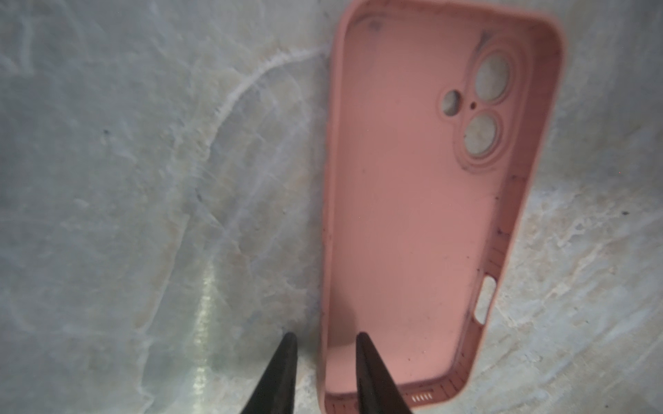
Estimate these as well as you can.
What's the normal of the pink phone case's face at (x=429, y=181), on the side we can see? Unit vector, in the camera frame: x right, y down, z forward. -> [0.21, 0.27, -0.94]
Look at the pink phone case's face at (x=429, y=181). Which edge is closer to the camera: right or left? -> left
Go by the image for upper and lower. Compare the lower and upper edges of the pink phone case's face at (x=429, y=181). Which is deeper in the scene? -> lower
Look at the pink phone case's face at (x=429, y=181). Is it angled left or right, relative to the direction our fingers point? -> right
